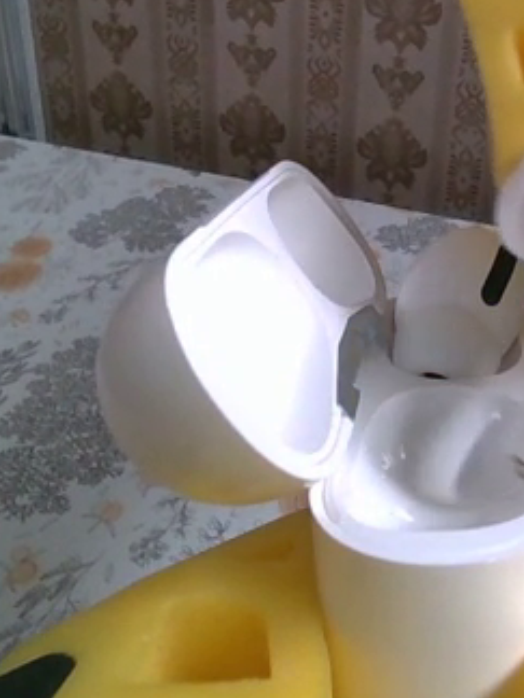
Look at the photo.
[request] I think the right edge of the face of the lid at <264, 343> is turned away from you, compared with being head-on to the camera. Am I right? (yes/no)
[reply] Yes.
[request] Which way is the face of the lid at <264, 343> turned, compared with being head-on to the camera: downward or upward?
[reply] Up.
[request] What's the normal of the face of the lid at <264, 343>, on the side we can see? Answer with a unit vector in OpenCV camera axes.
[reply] x=0.74, y=-0.52, z=-0.43
